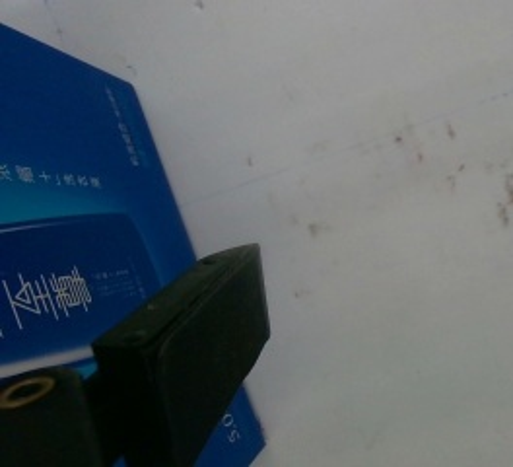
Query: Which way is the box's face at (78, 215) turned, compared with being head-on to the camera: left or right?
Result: right
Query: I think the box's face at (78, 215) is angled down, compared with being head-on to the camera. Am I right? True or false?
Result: false
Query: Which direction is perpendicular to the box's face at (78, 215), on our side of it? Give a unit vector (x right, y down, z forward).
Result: [0.87, -0.32, -0.38]
